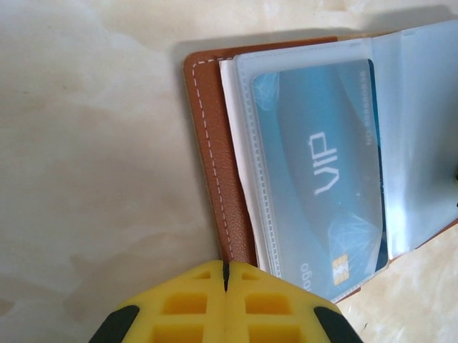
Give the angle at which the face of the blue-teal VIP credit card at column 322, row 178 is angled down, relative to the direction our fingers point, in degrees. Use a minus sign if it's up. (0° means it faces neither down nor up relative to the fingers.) -18
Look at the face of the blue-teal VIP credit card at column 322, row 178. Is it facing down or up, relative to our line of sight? Down
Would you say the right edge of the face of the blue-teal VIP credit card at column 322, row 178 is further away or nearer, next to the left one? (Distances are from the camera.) Further away
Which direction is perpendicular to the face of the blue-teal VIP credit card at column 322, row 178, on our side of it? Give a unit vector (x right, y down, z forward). x=0.43, y=0.12, z=-0.89
